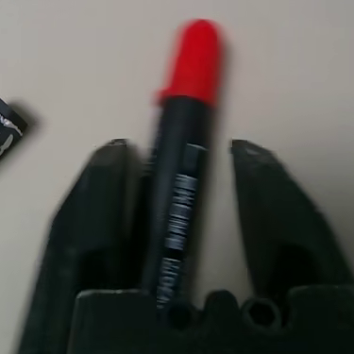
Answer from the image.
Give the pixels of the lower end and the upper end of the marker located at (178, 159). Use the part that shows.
(153, 305) and (201, 19)
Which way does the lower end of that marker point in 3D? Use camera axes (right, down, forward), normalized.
(-0.16, 0.95, -0.28)
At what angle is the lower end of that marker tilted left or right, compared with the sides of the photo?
Left by 10 degrees
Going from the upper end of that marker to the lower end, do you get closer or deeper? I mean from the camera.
Closer
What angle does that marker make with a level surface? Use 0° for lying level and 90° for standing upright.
3 degrees
